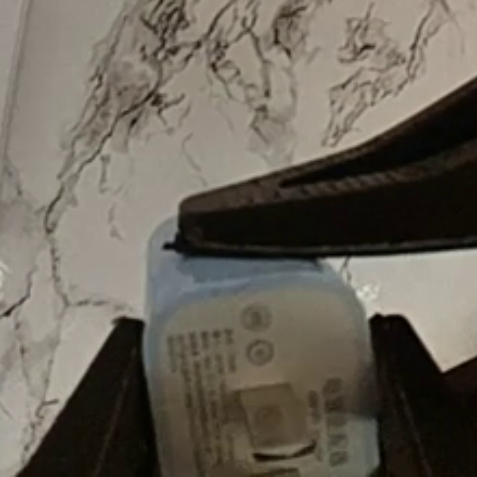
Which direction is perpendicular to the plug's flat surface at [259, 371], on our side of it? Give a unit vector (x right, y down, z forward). (0.08, 0.13, -0.99)
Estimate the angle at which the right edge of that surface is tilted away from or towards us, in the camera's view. 6° away
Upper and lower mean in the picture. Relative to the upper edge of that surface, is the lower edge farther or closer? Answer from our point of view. farther
